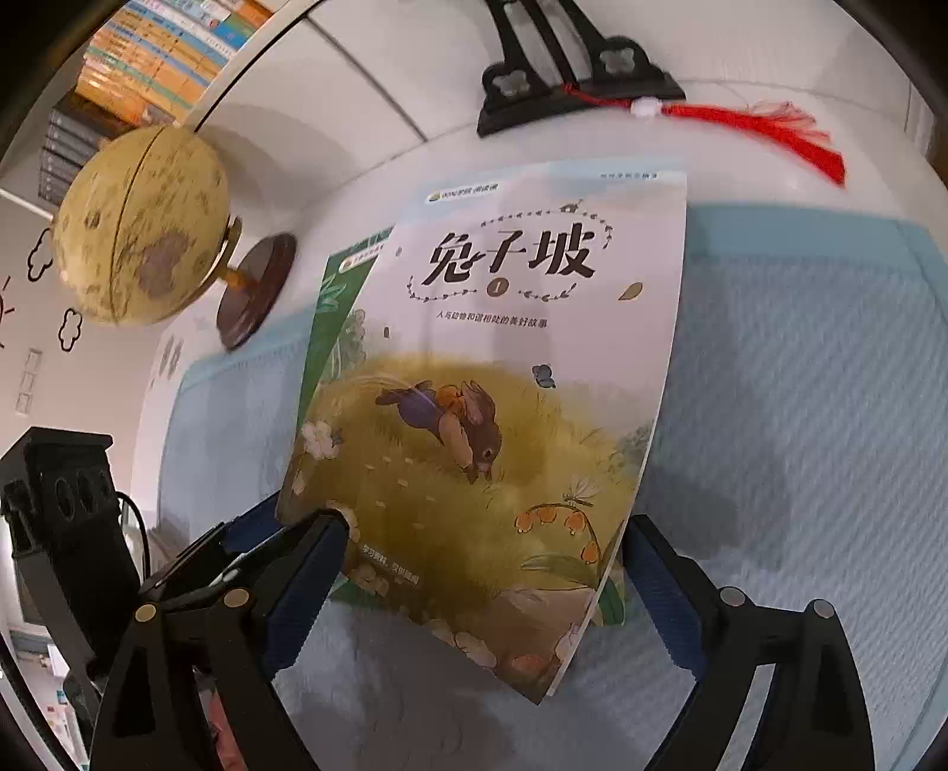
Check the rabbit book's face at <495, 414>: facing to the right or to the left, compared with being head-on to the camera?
Left.
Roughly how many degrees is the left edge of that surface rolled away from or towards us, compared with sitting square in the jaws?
Away by 27 degrees.
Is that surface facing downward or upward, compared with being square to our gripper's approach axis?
Up.
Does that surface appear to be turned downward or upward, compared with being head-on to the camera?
Up.
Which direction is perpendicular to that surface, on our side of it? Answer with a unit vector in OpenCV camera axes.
(-0.47, -0.36, -0.81)
